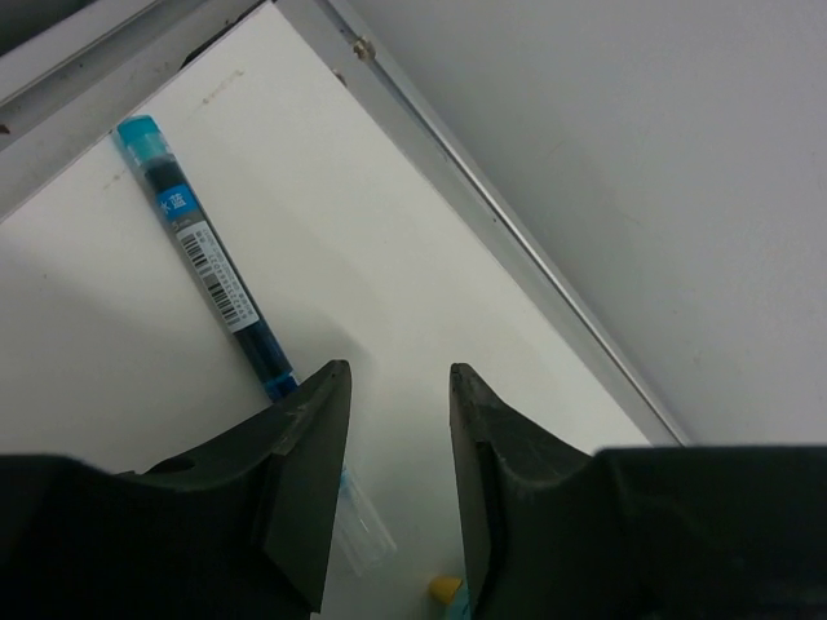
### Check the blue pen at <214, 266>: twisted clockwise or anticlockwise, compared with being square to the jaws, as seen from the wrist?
anticlockwise

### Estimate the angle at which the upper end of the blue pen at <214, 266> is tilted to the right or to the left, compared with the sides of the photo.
30° to the left

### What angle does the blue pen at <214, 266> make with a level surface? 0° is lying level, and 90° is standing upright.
1°

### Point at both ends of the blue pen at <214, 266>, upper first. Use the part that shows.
<130, 118> and <288, 394>

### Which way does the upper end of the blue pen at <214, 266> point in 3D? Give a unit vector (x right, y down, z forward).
(-0.45, -0.88, -0.17)

